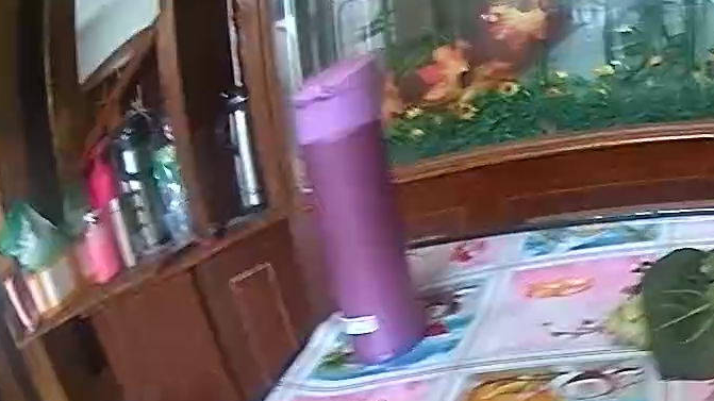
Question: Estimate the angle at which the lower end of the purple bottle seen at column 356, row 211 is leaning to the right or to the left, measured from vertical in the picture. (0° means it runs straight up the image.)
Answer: 10 deg right

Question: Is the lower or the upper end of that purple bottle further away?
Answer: lower

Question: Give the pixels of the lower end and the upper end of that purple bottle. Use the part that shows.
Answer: column 389, row 359 and column 337, row 63

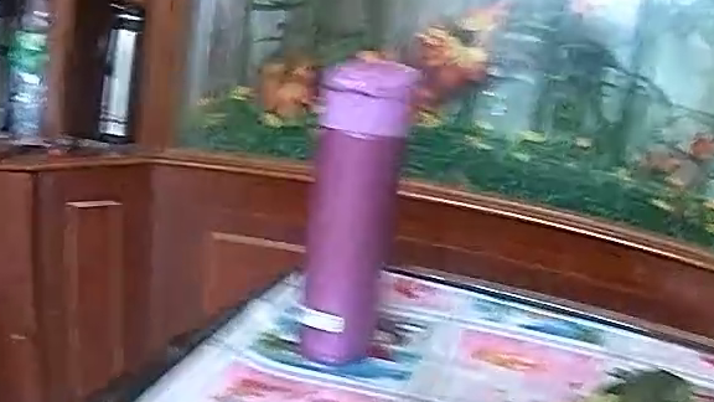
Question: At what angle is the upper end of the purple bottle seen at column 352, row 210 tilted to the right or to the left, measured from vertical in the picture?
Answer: 7 deg right

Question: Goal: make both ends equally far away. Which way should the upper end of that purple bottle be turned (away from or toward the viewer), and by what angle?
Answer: turn it 12 deg away from the viewer

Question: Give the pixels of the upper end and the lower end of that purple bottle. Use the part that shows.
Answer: column 372, row 57 and column 335, row 364

